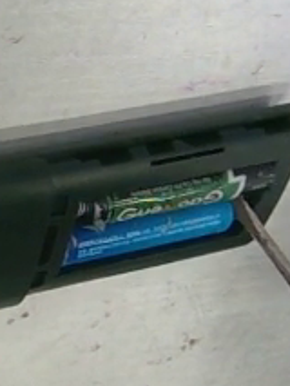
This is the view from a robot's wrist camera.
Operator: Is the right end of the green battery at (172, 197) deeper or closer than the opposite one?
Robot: deeper
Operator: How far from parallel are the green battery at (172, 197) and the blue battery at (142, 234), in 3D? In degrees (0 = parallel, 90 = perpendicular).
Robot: 1°
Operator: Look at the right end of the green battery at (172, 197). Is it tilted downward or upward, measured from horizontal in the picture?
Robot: up
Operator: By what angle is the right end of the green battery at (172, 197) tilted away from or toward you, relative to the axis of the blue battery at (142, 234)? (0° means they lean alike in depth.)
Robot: 0°
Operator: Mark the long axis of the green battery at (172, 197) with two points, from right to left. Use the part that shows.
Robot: (277, 174) and (78, 217)
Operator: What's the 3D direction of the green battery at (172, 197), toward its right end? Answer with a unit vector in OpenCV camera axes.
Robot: (0.76, -0.18, 0.62)
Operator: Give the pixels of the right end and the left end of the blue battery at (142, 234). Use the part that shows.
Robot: (234, 214) and (58, 252)
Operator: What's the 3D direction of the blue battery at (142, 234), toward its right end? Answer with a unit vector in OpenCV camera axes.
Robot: (0.77, -0.17, 0.62)
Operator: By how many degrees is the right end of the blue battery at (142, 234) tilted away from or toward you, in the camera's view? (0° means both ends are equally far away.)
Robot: 38° away
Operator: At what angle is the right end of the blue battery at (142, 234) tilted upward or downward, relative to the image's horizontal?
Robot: 12° up
